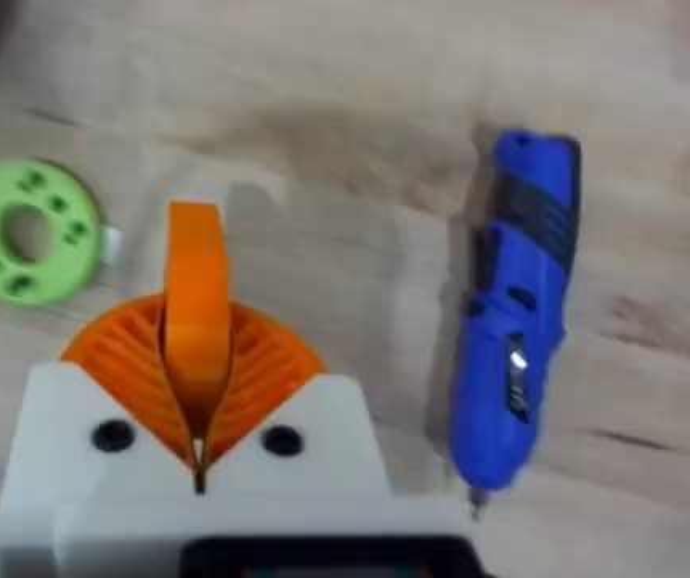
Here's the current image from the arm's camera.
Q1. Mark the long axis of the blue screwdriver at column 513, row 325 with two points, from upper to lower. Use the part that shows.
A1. column 549, row 129 and column 476, row 518

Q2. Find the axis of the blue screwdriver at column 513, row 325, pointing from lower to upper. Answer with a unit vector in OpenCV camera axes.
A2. [0.14, -0.98, -0.10]

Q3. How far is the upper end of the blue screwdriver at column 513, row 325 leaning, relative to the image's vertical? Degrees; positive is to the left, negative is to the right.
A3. -11

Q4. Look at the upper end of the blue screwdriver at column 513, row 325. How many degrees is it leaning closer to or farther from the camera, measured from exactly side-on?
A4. 7 degrees closer to the camera

